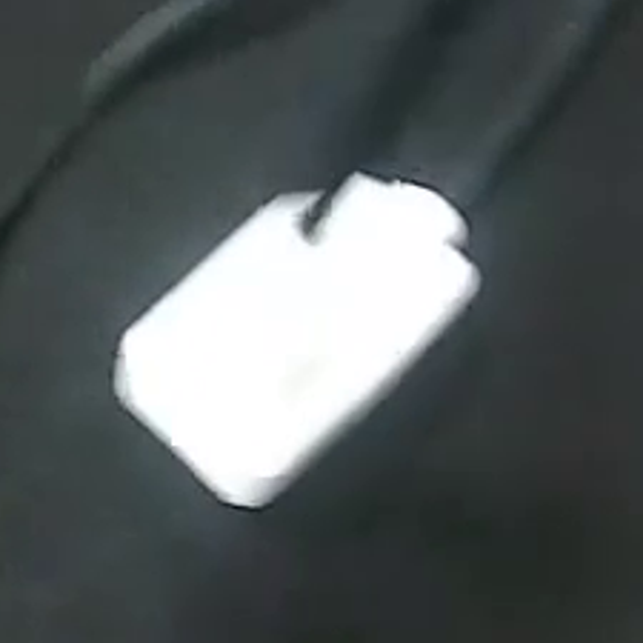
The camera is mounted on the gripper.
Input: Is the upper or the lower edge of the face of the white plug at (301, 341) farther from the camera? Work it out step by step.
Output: Normal (right, down, forward): (0.25, -0.34, -0.91)
Result: The upper edge
